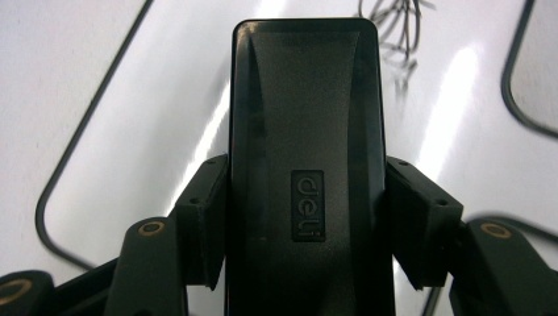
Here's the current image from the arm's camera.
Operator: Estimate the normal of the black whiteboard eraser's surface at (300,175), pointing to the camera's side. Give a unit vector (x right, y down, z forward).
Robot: [-0.03, -0.17, -0.99]
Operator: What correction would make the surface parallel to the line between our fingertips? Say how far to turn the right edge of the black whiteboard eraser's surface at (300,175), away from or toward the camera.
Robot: turn it away from the camera by 2 deg
